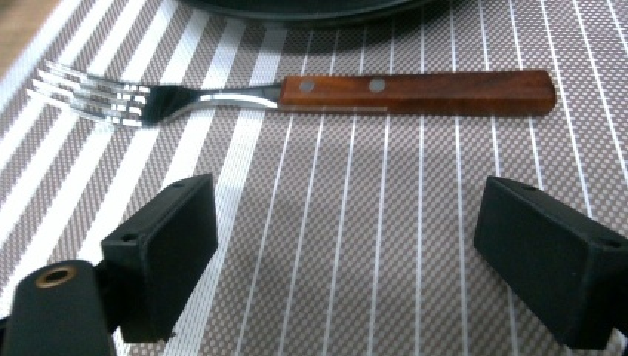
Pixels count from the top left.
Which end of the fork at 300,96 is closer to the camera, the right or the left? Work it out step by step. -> Ends: right 557,90; left 30,105
Axis, left to right (right, down, forward): [0.97, 0.03, -0.23]
Result: The right end.
